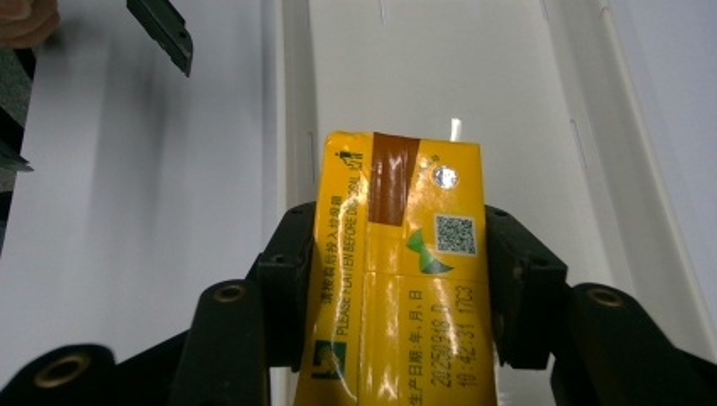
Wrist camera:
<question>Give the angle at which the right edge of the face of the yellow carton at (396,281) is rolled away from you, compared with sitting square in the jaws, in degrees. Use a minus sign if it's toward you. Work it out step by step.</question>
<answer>Normal (right, down, forward): (0.00, -0.37, -0.93)
Line between the fingertips: (1.00, 0.01, 0.01)
Result: 0</answer>
